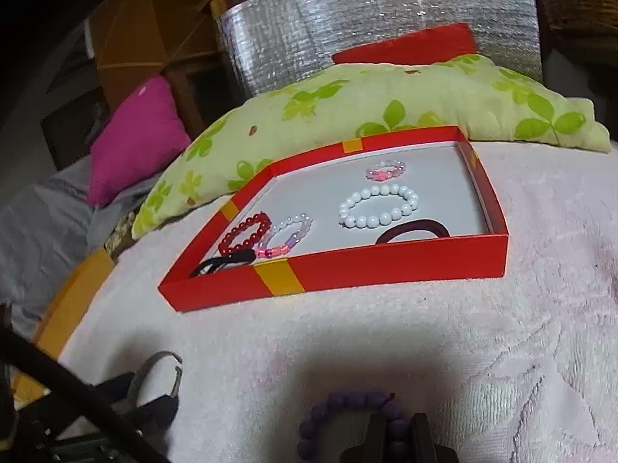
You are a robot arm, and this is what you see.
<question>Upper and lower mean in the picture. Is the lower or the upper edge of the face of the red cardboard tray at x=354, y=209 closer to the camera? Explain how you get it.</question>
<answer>Normal (right, down, forward): x=-0.35, y=-0.82, z=-0.45
Result: The lower edge.</answer>
